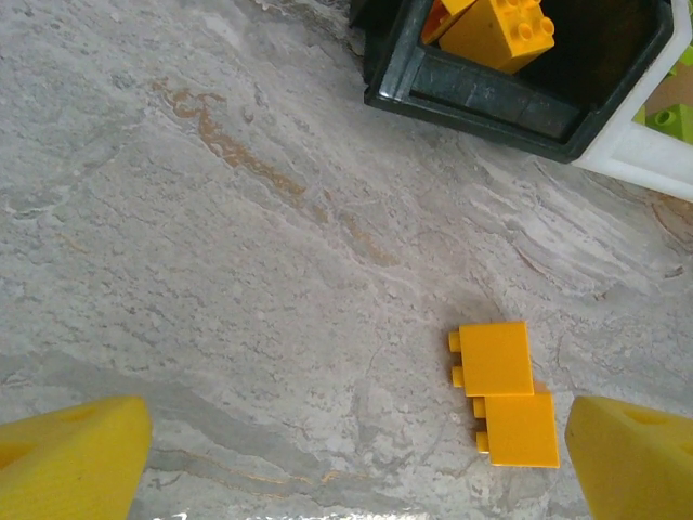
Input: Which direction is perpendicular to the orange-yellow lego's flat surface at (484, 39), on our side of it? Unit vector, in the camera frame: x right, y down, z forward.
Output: x=-0.82, y=0.41, z=-0.41
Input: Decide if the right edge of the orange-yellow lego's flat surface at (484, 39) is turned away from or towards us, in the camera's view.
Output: Towards us
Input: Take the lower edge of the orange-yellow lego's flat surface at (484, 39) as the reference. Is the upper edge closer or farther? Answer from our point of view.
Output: Closer
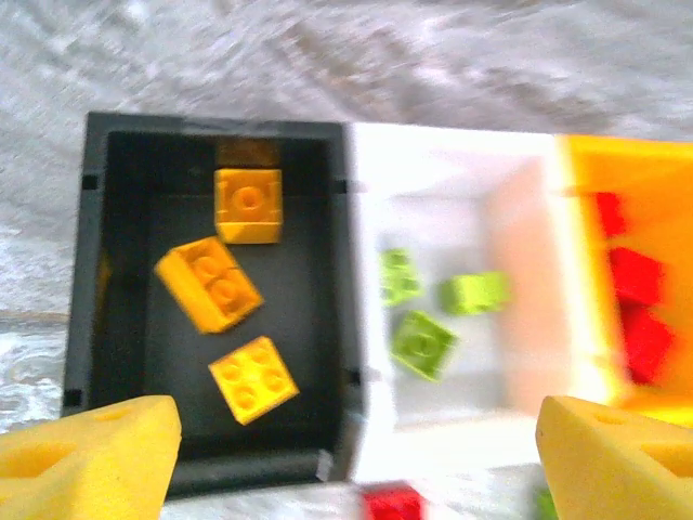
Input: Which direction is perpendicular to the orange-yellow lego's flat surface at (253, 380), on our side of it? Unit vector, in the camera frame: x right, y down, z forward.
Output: x=0.18, y=-0.20, z=-0.96
